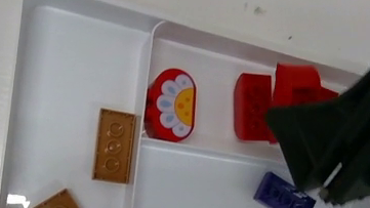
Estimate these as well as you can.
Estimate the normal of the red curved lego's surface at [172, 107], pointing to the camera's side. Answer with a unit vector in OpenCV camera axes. [0.32, -0.22, -0.92]
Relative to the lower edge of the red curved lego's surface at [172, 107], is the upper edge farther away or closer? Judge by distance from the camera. Farther away.
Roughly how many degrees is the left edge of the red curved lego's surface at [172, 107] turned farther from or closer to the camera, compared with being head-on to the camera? Closer by 17°.
